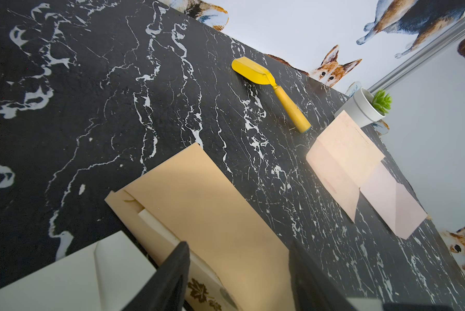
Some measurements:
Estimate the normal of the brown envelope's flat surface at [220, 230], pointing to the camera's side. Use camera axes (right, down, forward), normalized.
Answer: (0.47, -0.47, -0.74)
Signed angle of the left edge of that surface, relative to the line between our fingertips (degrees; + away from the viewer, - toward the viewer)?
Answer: -30
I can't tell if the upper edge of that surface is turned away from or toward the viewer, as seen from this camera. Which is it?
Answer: away from the viewer
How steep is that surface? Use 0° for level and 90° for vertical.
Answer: 1°
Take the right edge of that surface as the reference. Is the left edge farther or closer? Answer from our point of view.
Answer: closer
